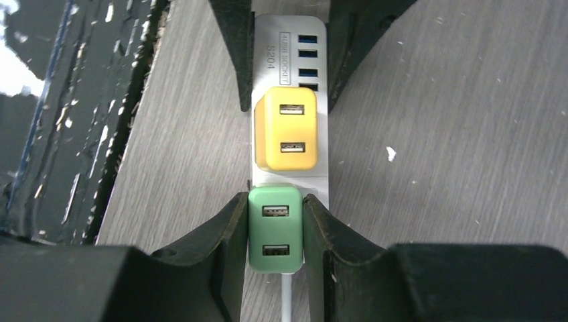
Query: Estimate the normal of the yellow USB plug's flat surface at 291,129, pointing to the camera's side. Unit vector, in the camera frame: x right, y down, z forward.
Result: (0.17, -0.03, -0.98)
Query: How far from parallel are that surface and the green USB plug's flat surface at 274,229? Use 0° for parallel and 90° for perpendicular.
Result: 5°
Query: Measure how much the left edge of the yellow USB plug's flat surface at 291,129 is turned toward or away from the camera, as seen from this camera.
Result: 12° toward the camera
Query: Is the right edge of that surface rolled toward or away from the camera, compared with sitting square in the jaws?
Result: away from the camera
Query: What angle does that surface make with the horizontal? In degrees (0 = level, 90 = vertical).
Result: 10°
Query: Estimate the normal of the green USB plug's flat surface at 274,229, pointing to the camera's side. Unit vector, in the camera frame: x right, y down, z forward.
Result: (0.08, -0.06, -0.99)
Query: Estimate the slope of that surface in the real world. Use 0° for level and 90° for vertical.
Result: 6°
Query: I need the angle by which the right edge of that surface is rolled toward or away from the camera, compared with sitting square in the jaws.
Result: 4° away from the camera
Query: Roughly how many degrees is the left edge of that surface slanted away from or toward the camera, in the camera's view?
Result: 3° toward the camera
